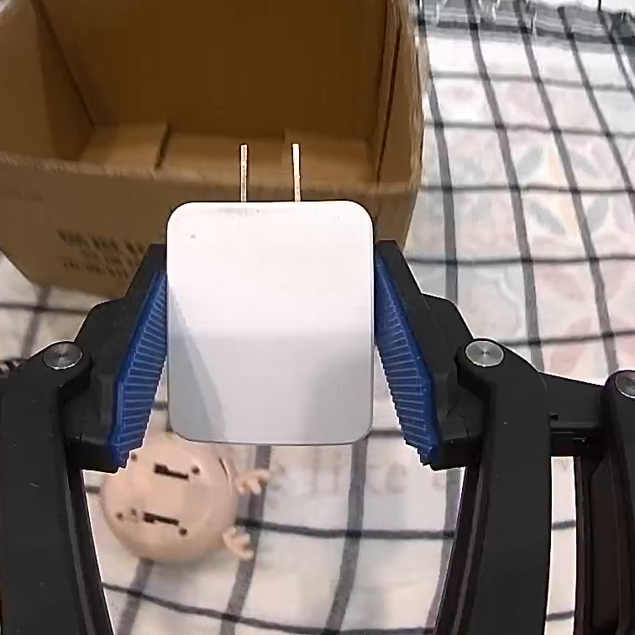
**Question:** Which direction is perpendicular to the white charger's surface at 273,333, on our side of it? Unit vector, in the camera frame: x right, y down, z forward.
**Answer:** (0.05, 0.23, -0.97)

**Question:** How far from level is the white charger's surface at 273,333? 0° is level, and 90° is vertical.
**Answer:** 35°

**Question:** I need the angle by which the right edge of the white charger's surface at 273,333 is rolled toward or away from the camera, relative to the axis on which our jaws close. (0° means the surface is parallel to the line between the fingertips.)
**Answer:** toward the camera by 3°

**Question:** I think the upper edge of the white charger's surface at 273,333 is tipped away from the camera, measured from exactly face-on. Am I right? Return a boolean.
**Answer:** false

